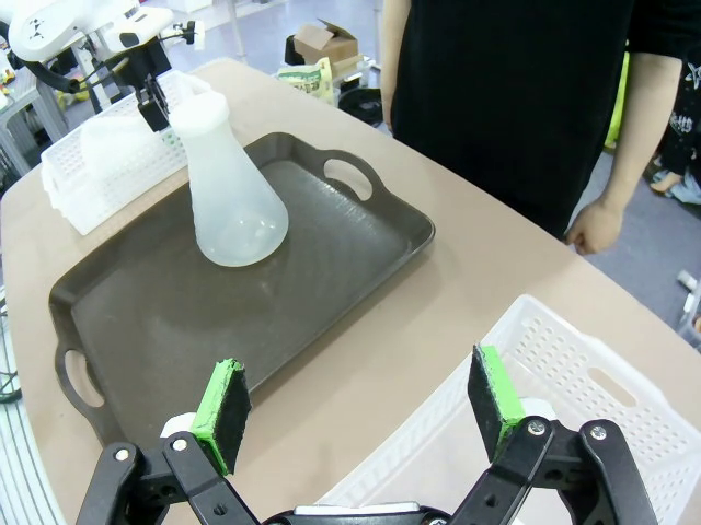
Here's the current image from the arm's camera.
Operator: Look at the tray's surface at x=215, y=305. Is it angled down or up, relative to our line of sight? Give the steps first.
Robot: Normal (right, down, forward): (-0.07, -0.60, -0.80)
Result: up
